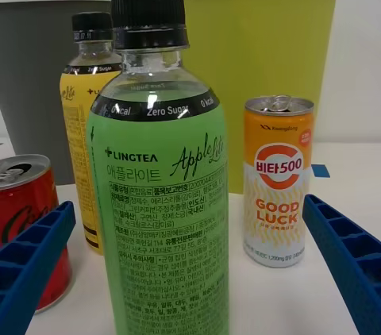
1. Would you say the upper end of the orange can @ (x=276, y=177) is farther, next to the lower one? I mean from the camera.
No.
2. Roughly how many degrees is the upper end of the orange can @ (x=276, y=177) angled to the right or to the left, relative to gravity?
0°.
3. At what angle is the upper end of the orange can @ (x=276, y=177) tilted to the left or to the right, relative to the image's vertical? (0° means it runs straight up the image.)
2° to the right.
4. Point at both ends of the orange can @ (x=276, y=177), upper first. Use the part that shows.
(x=279, y=95) and (x=272, y=266)
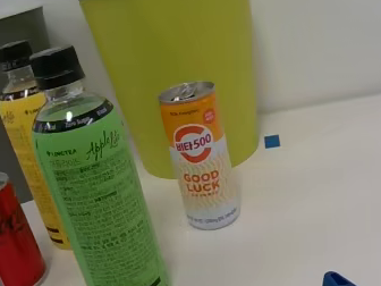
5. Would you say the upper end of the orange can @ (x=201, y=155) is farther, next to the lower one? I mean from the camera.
No.
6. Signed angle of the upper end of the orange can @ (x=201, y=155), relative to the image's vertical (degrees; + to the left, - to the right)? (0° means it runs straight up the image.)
13
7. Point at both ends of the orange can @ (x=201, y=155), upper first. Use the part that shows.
(x=184, y=83) and (x=217, y=228)
